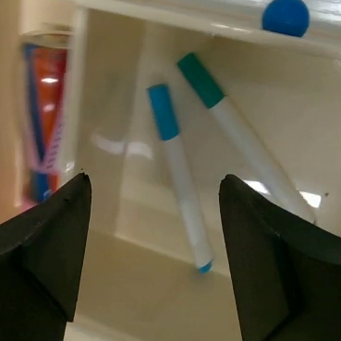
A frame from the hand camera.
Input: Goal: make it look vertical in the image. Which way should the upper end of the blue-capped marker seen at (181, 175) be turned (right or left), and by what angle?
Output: Turn it right by 15°
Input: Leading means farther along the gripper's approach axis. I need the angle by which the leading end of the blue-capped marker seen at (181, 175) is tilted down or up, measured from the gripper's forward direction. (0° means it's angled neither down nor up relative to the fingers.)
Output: Up by 57°
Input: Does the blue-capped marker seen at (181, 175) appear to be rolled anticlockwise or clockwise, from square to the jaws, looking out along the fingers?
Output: Anticlockwise
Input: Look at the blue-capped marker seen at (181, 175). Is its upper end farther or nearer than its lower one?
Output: Nearer
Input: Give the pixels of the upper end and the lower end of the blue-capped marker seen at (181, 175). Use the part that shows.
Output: (156, 84) and (206, 272)
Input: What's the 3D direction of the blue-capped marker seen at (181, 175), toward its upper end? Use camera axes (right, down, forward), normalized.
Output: (-0.25, -0.89, -0.38)
